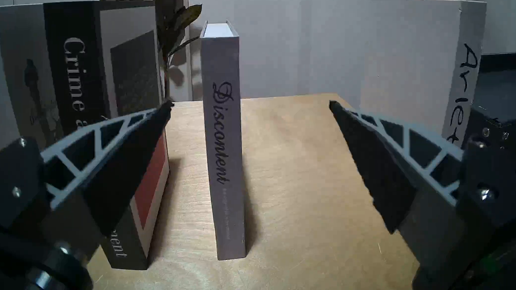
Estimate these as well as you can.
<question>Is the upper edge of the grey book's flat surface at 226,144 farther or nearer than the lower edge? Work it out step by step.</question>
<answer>Normal (right, down, forward): [0.15, 0.54, -0.83]
Result: nearer</answer>
